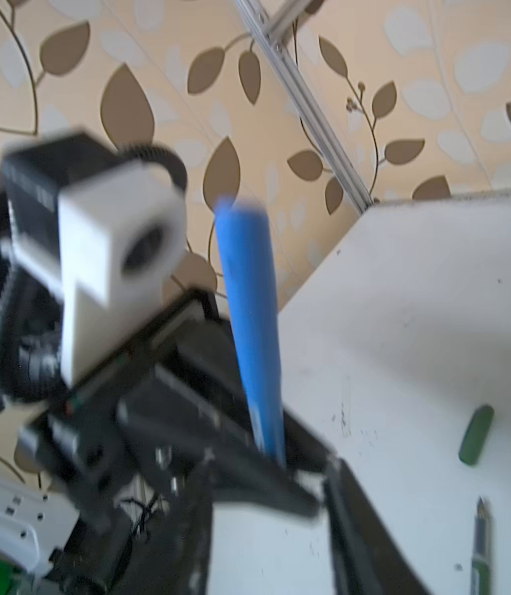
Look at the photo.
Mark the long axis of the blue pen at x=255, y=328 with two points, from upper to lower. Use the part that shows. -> x=239, y=199 and x=272, y=467
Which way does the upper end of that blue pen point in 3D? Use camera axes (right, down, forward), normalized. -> (-0.10, -0.80, -0.60)
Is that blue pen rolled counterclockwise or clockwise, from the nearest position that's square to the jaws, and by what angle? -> 4 degrees counterclockwise
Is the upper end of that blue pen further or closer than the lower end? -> closer
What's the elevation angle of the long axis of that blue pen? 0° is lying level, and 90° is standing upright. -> 57 degrees
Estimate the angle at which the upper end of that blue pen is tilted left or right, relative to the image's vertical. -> 7 degrees left
